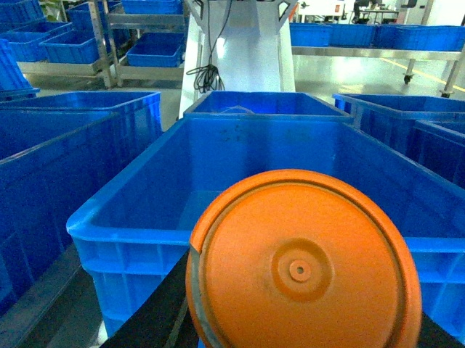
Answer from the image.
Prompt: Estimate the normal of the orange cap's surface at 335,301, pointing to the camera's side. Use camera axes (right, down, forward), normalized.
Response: x=-0.06, y=-0.17, z=-0.98

